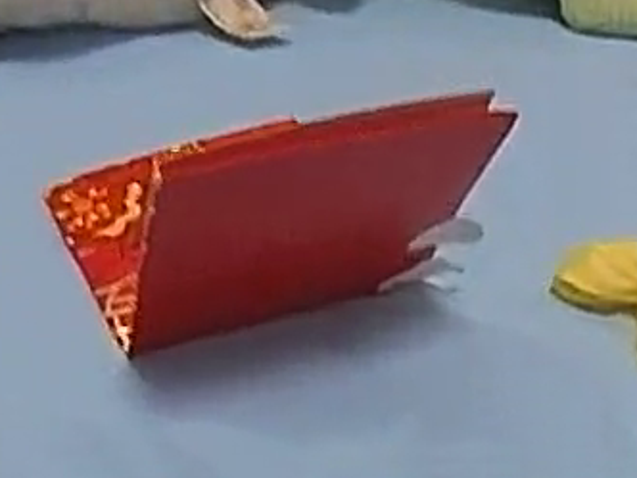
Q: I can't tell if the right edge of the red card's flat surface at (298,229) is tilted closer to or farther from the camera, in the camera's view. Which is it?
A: farther
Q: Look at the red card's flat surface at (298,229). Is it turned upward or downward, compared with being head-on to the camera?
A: down
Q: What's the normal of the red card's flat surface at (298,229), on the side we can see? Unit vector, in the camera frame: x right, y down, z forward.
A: (0.37, 0.81, -0.45)
